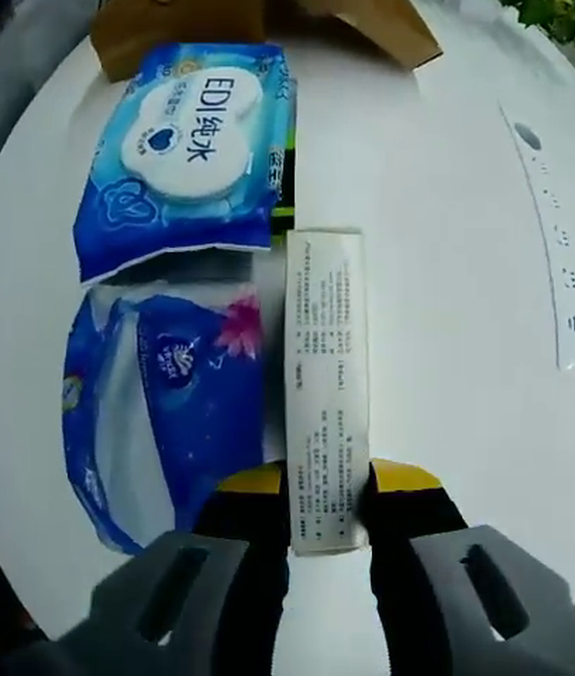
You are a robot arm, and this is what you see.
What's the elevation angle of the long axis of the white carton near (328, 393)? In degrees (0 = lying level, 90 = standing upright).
2 deg
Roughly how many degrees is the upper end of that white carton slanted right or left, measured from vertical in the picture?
Right by 1 deg
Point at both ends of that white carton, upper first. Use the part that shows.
(330, 228) and (326, 556)
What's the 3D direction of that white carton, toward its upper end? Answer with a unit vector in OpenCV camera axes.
(0.03, -0.99, 0.11)
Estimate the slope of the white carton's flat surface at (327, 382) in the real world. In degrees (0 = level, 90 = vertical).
5 deg
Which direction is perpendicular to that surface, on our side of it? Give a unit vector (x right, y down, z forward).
(-0.05, -0.07, -1.00)
